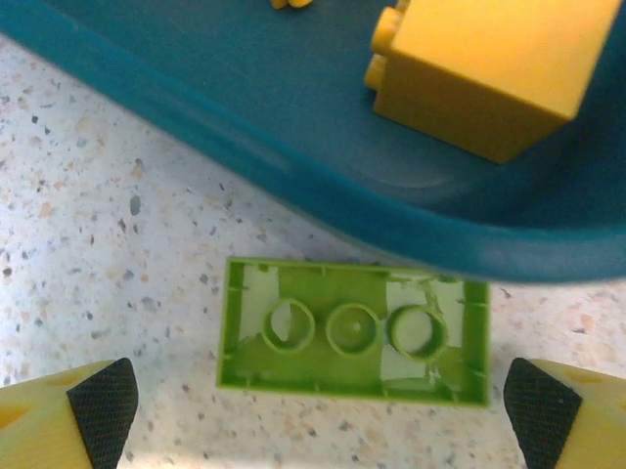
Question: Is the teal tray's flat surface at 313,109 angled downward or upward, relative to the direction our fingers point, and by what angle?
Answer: 33° up

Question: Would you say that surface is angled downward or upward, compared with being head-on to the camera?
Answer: up

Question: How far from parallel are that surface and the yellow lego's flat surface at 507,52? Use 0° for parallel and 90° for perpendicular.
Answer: 2°

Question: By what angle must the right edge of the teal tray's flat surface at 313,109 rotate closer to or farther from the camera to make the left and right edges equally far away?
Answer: turn it 3° farther from the camera

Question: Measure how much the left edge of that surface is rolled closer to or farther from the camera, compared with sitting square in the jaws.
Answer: 2° farther

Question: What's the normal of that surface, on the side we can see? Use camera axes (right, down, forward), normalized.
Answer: x=-0.05, y=-0.13, z=-0.99

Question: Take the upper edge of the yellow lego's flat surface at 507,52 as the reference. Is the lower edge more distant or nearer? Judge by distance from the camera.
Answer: nearer

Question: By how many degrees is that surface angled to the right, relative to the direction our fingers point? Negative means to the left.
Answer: -3

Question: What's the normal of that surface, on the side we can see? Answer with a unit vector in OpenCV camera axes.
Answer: x=-0.06, y=-0.09, z=-0.99

